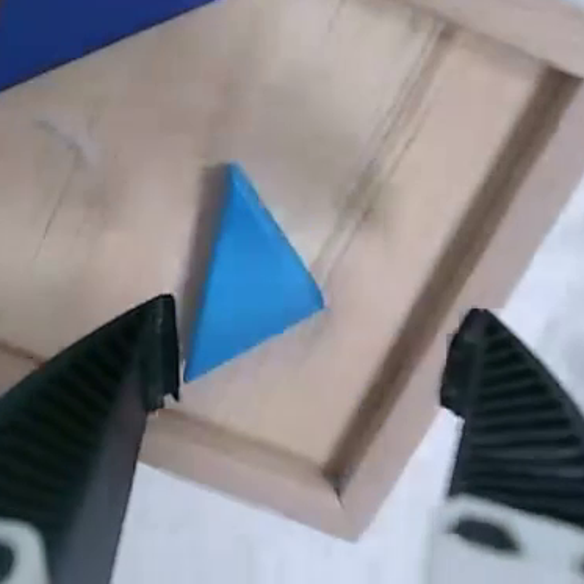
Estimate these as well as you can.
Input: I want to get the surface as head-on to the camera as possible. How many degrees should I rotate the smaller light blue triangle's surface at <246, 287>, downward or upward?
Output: turn it 26° up
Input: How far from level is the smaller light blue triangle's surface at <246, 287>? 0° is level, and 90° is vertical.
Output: 1°
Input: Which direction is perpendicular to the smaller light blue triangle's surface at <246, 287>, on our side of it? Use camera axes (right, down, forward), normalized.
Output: (0.03, 0.45, -0.89)
